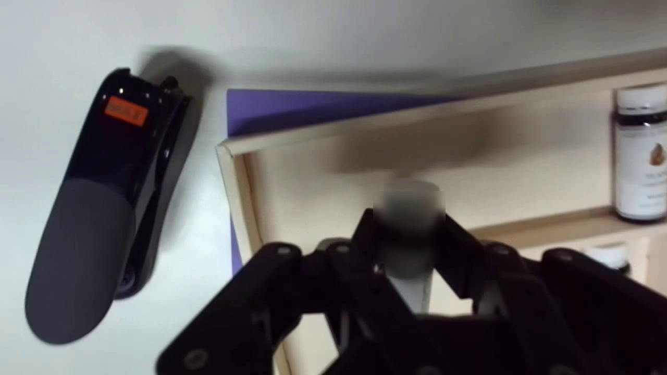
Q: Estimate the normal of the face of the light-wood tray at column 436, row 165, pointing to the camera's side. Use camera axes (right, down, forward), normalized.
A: [0.10, 0.28, -0.96]
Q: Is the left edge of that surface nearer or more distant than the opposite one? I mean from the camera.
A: Nearer
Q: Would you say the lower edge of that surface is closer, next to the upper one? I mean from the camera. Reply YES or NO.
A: NO
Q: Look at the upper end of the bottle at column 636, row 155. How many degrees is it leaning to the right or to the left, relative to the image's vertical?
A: Left by 2°
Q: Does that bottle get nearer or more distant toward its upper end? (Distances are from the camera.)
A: Nearer
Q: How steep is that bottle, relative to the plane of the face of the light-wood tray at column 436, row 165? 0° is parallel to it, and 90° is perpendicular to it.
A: 6°
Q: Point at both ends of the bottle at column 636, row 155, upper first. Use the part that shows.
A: column 633, row 86 and column 639, row 223
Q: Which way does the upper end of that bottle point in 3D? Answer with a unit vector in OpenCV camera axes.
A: [-0.20, -0.96, -0.19]
